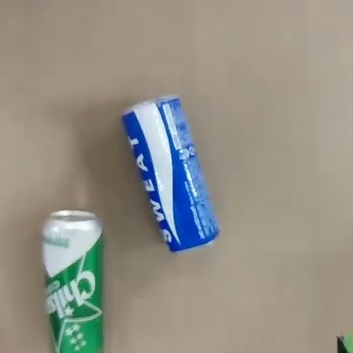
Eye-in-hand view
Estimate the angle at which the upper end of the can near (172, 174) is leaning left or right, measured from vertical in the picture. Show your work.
Ends: upper (150, 100); lower (194, 247)
Result: Left by 17°.

